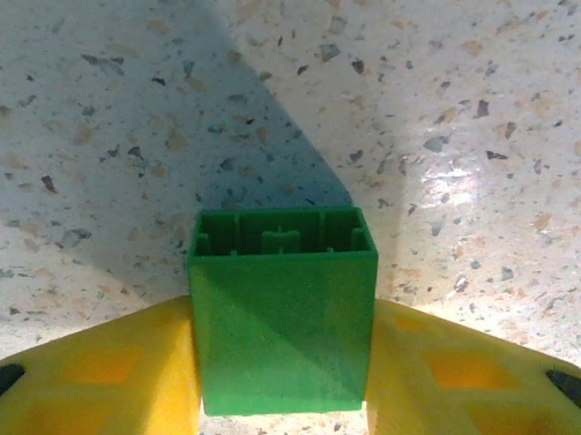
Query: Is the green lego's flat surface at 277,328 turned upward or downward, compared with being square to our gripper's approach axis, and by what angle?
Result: 6° up
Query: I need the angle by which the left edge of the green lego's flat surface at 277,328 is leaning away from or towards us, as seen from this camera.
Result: 2° towards
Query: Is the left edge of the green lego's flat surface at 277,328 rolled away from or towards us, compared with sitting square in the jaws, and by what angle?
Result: 3° towards
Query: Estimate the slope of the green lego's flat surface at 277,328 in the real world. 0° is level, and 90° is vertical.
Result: 3°
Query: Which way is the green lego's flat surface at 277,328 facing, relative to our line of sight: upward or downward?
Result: down
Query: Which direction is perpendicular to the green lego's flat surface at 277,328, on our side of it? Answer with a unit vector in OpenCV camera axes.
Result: [0.06, 0.48, -0.87]
